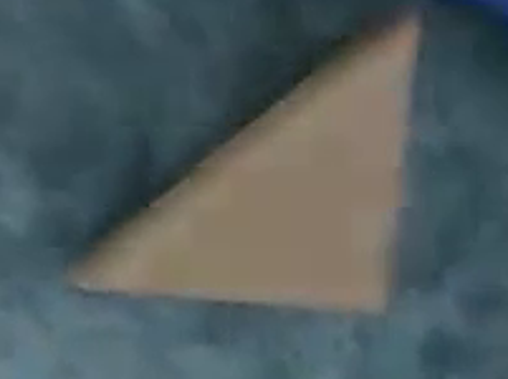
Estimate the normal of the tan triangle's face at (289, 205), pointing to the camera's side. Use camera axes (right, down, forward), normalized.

[0.32, 0.23, -0.92]

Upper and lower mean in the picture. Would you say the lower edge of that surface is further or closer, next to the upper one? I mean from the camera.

Further.

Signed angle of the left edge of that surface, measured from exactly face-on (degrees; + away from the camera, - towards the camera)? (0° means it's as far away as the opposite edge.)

-21

